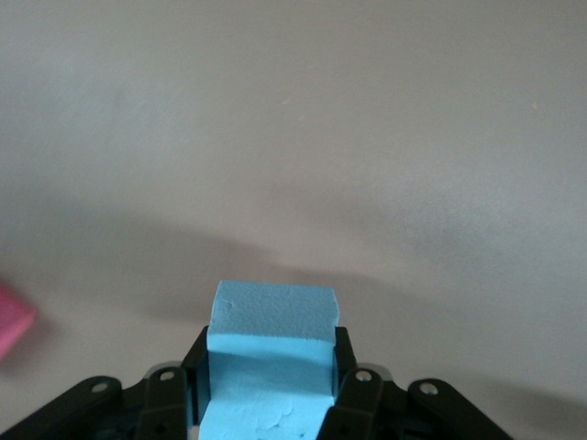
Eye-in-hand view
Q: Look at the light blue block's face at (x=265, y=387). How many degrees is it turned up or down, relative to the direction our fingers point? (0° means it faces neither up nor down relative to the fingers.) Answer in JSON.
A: {"direction": "down", "degrees": 7}
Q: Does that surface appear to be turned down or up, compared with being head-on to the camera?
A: down
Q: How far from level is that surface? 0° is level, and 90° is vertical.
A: 3 deg
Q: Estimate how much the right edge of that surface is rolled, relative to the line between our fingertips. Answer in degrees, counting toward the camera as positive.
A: -2
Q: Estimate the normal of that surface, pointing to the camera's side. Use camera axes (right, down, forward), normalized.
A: (0.02, 0.19, -0.98)
